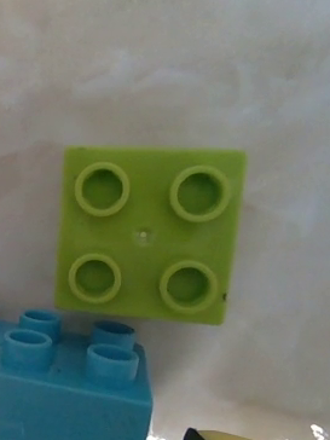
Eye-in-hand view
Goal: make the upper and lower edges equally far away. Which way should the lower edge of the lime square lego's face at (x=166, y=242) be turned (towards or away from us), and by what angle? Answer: turn it towards us by 3°
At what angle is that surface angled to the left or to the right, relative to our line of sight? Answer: right by 4°
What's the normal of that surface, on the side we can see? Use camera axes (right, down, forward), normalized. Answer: (0.06, 0.01, -1.00)
